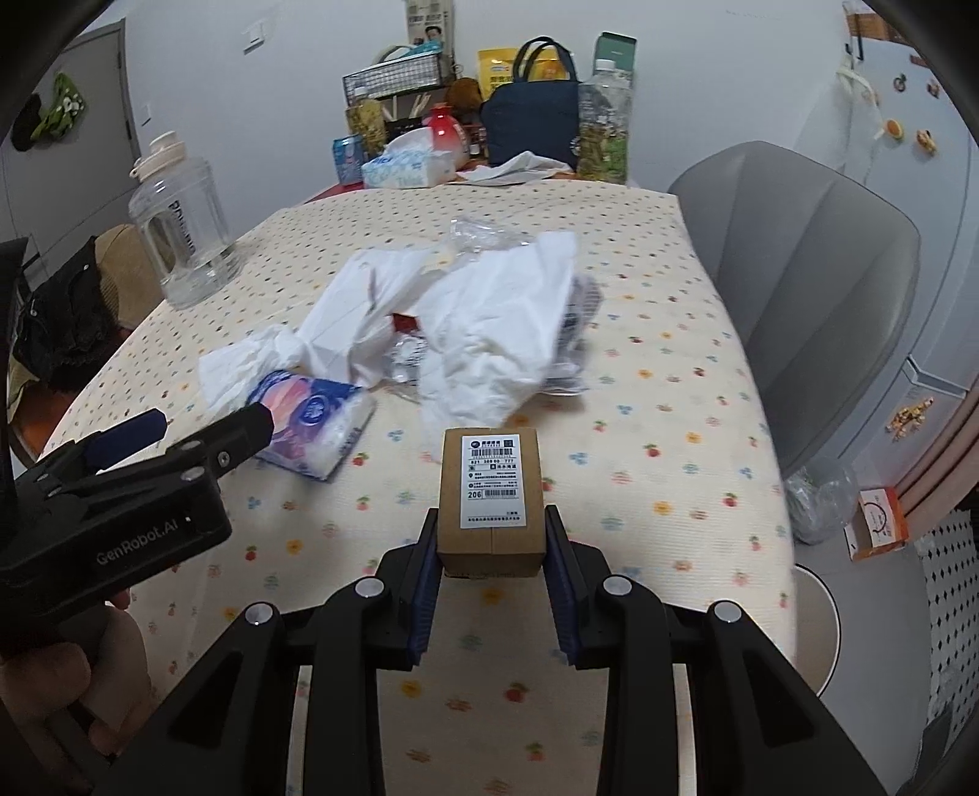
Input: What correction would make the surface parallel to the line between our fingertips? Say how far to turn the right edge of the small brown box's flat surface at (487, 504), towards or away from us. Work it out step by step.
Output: Normal (right, down, forward): (-0.06, -0.67, -0.74)
Line between the fingertips: (1.00, 0.00, 0.00)
Result: Turn it away from us by 4°
